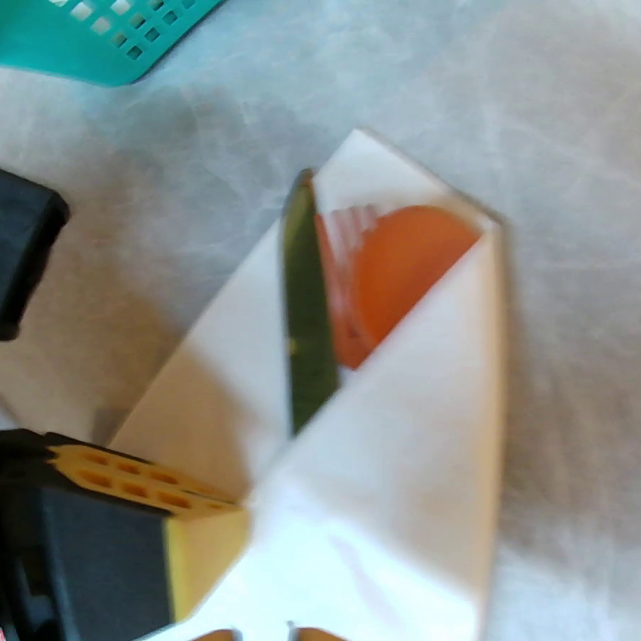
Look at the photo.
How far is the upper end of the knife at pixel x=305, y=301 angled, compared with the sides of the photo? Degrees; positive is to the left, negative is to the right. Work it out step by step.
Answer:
Ends: upper x=294, y=169; lower x=313, y=435
Result: 4
